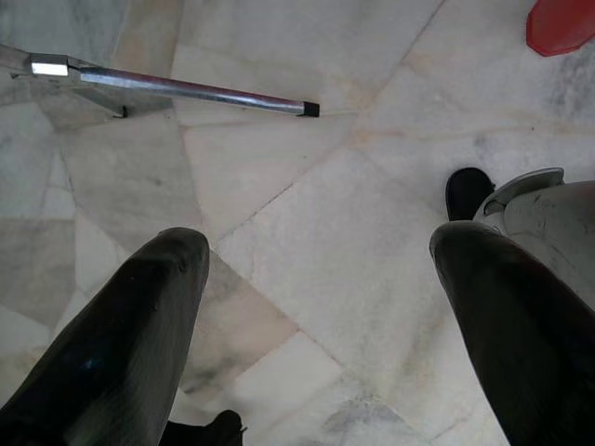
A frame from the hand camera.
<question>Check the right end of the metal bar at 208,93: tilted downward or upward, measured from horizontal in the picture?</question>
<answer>downward</answer>
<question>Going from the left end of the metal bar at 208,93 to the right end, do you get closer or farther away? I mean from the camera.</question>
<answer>farther away</answer>
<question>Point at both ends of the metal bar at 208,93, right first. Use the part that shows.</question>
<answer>319,110 and 79,73</answer>
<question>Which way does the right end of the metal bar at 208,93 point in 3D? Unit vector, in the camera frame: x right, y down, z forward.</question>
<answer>(0.77, -0.07, 0.63)</answer>
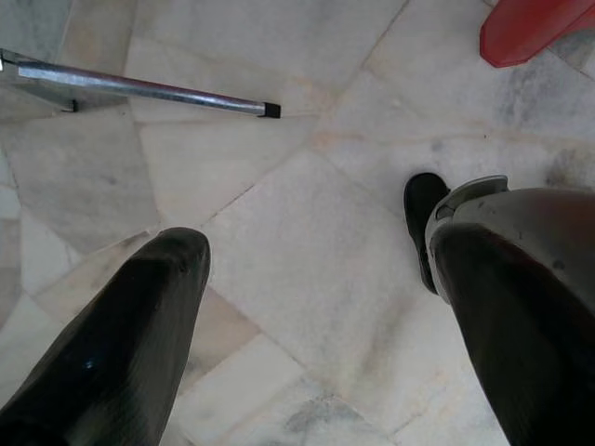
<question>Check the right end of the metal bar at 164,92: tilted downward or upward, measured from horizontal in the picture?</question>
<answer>downward</answer>
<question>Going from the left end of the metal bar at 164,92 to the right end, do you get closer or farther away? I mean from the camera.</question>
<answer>farther away</answer>
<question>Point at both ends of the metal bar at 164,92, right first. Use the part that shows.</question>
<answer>280,111 and 18,68</answer>
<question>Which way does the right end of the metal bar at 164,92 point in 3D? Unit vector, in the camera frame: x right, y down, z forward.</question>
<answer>(0.70, -0.09, 0.71)</answer>
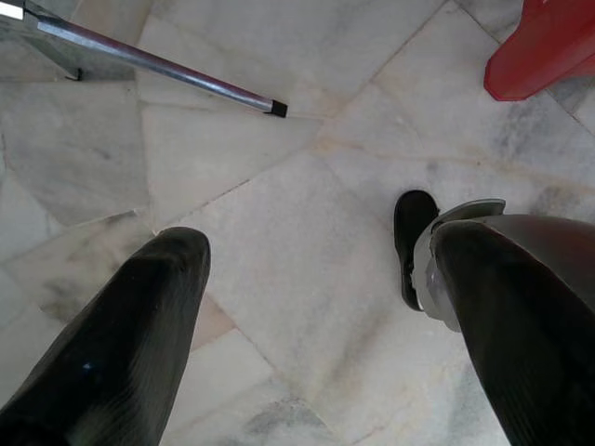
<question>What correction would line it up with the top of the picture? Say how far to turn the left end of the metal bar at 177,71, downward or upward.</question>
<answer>turn it 20 degrees downward</answer>
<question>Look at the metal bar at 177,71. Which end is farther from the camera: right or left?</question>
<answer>the right end</answer>
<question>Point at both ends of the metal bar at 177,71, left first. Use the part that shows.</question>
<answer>35,18 and 286,112</answer>
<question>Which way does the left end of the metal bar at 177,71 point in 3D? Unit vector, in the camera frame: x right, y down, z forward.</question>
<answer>(-0.67, -0.04, -0.74)</answer>
